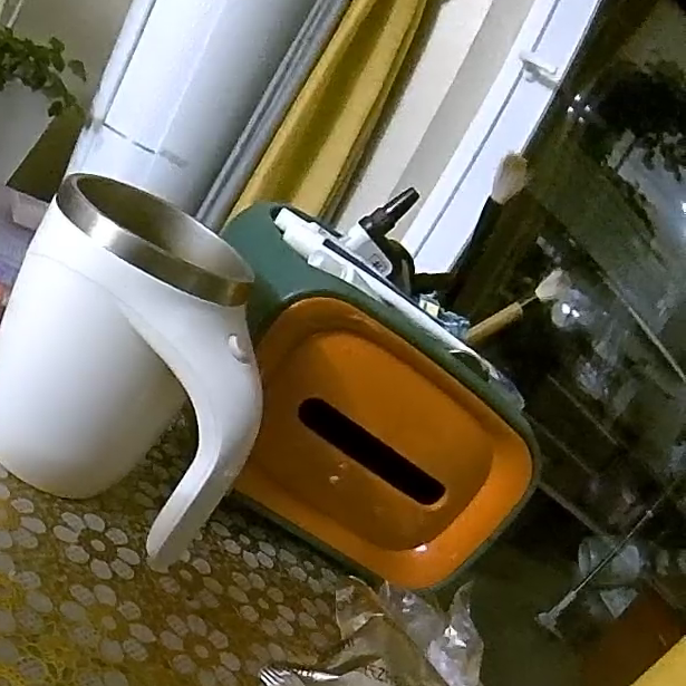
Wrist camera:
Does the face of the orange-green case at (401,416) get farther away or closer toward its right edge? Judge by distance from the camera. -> Farther away
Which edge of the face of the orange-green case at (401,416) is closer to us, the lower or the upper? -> Upper
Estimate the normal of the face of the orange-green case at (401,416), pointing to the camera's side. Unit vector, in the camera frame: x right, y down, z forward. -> x=0.20, y=0.49, z=-0.85
